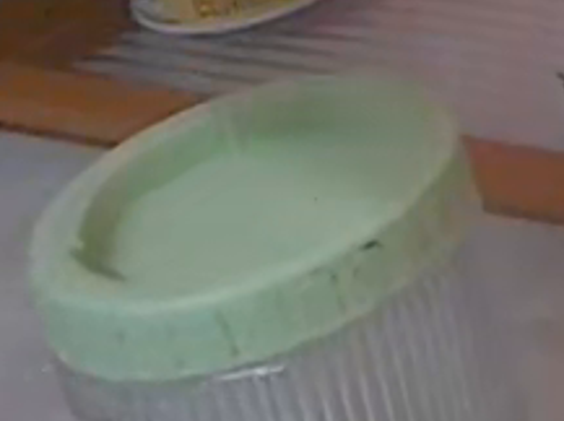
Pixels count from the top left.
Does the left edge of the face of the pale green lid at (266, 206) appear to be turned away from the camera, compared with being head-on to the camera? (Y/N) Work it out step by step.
Normal (right, down, forward): x=-0.37, y=-0.75, z=-0.55
Result: Y
